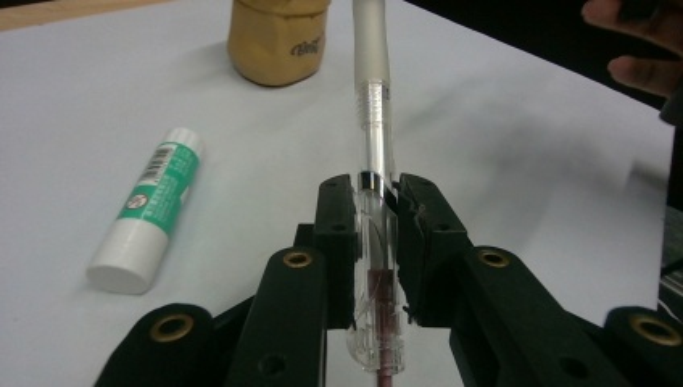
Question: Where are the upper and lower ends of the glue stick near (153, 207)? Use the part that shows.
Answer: (189, 130) and (114, 291)

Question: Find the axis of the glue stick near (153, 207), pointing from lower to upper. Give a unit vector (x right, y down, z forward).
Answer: [0.00, -0.74, 0.67]

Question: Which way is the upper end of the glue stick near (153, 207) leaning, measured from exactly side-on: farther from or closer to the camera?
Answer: Farther.

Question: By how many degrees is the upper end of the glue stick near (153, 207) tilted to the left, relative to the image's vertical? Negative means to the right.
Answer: -25

